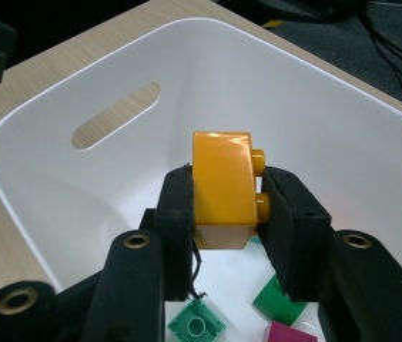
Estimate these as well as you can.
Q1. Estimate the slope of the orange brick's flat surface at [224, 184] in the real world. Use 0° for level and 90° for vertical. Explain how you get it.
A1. Normal (right, down, forward): x=-0.01, y=-0.37, z=-0.93
Up: x=-0.04, y=-0.55, z=-0.83
Result: 12 degrees

